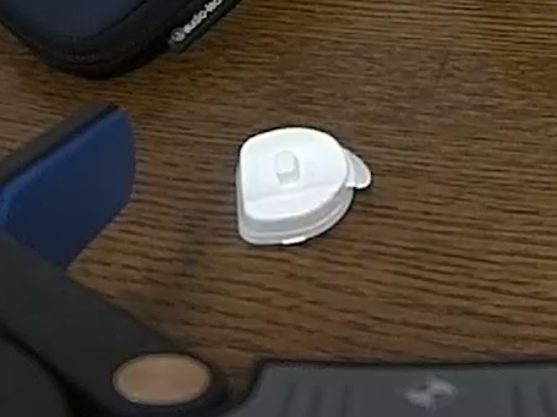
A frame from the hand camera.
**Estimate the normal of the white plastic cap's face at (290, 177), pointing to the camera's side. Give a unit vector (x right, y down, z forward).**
x=-0.23, y=-0.57, z=-0.79

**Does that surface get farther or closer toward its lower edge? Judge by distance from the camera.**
closer

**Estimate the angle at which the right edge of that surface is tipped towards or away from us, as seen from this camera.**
16° towards us

